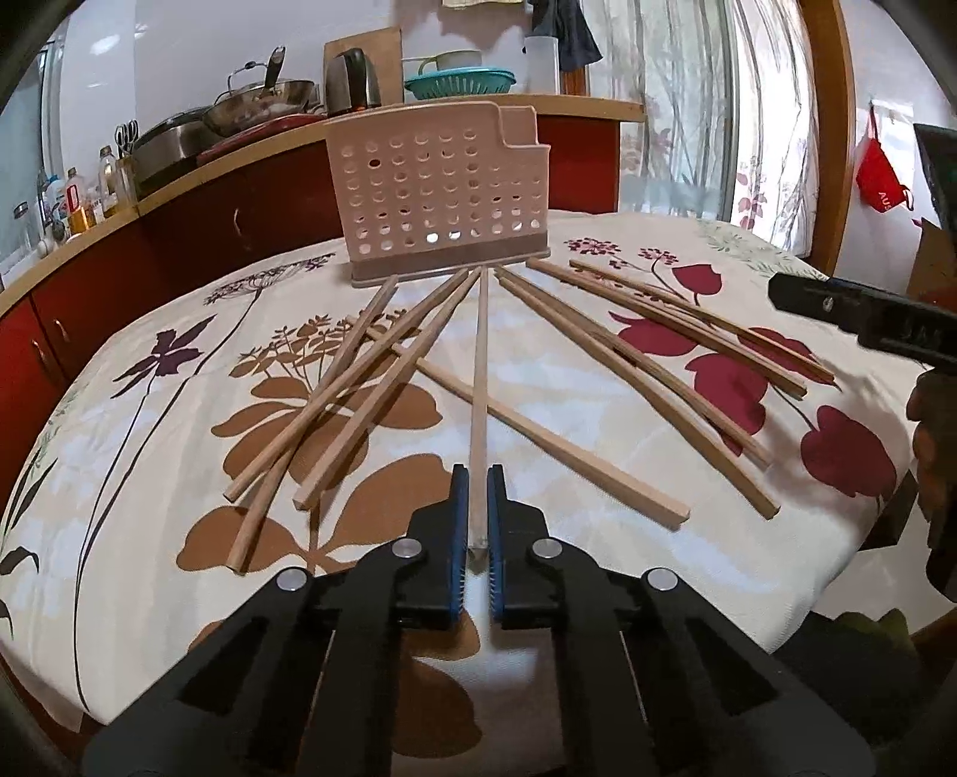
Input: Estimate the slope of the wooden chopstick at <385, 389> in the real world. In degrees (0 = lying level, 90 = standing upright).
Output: 2°
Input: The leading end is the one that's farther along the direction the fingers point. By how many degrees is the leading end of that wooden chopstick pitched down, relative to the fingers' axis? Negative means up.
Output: -24
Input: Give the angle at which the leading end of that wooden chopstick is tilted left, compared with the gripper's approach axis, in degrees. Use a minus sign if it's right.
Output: -19
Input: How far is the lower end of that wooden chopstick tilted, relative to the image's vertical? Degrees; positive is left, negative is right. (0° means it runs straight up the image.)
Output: 38
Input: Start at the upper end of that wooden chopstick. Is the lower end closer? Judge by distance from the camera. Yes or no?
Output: yes
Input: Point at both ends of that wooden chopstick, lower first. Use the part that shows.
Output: <298, 508> and <479, 273>
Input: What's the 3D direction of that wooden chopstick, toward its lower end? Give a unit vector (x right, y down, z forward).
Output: (-0.30, 0.60, -0.74)
